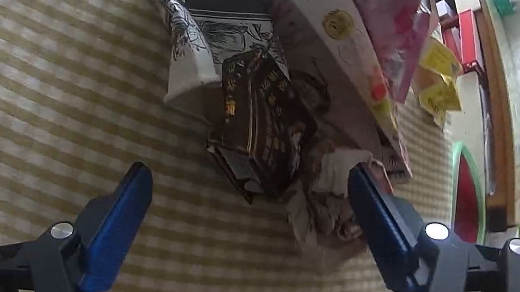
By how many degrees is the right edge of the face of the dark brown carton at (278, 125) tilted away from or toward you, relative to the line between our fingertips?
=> 41° away
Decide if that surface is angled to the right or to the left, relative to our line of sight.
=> right
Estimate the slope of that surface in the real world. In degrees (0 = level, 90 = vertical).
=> 8°
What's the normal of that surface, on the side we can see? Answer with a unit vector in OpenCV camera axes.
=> [0.69, -0.05, -0.73]
